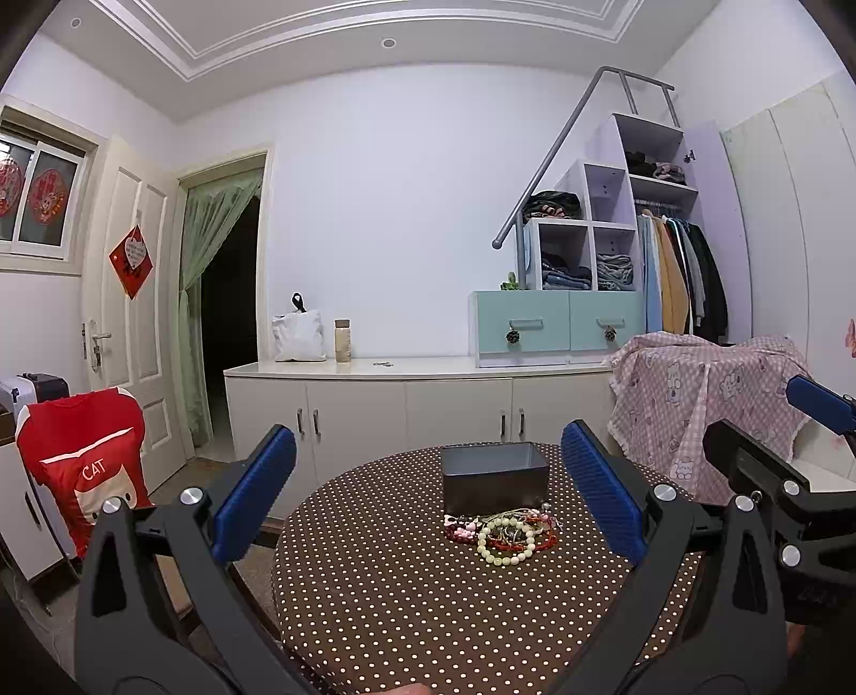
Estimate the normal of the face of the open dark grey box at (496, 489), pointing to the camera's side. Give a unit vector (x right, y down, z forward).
(0.01, 0.09, -1.00)

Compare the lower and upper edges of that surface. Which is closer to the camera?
the upper edge

